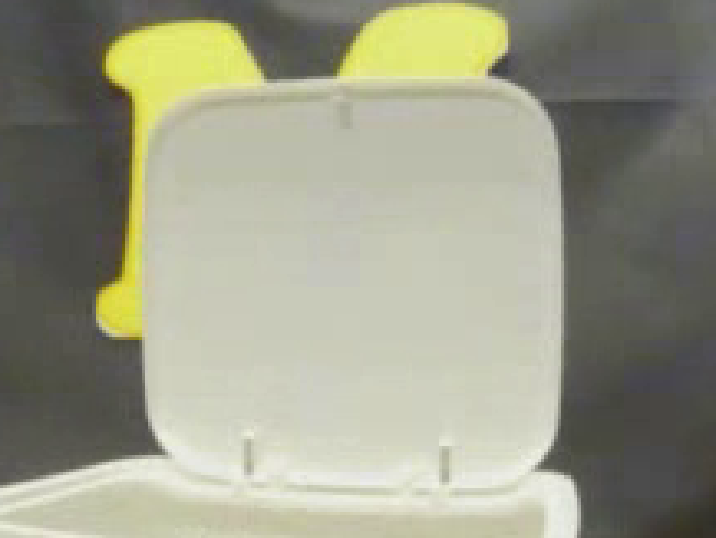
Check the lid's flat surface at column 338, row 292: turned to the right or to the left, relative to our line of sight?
Left
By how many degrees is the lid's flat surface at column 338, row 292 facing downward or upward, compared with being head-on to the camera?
6 degrees down
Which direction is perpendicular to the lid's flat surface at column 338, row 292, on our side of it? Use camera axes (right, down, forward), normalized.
[-0.24, 0.07, -0.97]
